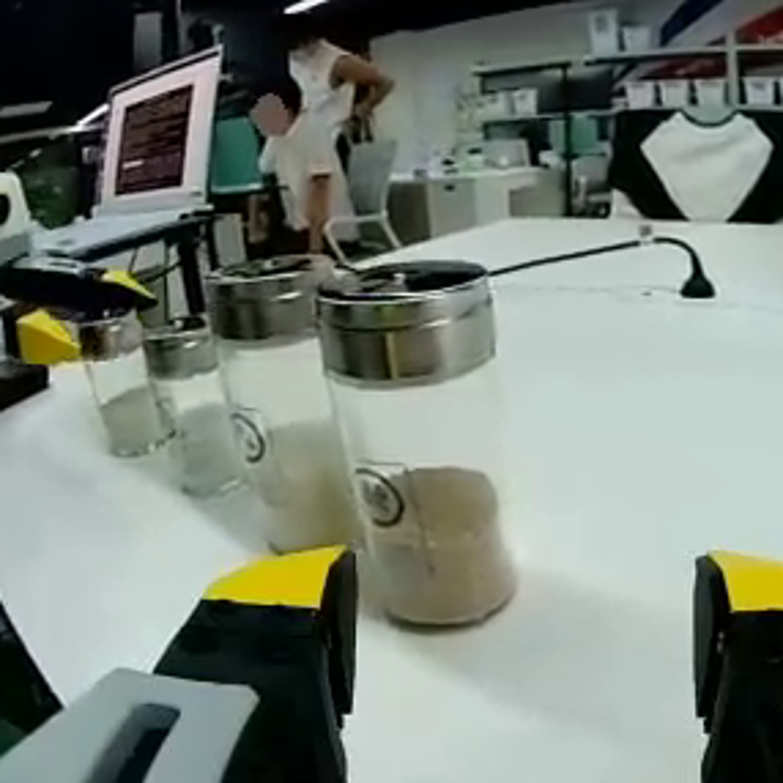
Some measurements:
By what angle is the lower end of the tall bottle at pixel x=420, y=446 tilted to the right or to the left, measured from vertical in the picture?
5 degrees right.
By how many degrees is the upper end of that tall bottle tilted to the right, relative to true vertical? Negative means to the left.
3
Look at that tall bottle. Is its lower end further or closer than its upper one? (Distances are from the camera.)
Further.
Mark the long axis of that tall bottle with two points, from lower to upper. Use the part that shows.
x=442, y=628 and x=407, y=261
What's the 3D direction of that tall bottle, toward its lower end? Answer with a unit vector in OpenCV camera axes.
[0.08, 0.91, 0.40]
